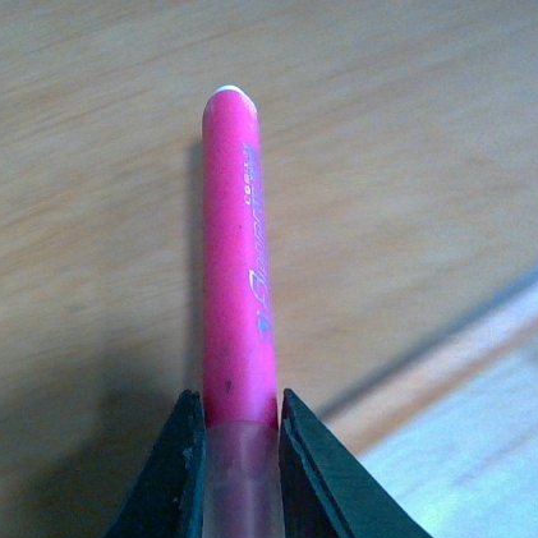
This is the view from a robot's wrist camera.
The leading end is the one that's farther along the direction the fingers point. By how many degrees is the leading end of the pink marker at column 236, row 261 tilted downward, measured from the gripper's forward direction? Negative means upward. -31
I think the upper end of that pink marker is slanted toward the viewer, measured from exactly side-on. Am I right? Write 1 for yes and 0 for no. 0
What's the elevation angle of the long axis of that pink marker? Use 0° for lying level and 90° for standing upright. 4°.
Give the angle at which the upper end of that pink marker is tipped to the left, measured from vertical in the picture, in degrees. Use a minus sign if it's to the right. 3
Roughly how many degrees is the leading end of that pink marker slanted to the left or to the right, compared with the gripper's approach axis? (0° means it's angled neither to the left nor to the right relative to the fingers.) 0°.
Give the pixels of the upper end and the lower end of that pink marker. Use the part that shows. column 227, row 85 and column 244, row 428
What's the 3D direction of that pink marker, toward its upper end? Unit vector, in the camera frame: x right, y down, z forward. [-0.08, -0.83, 0.56]
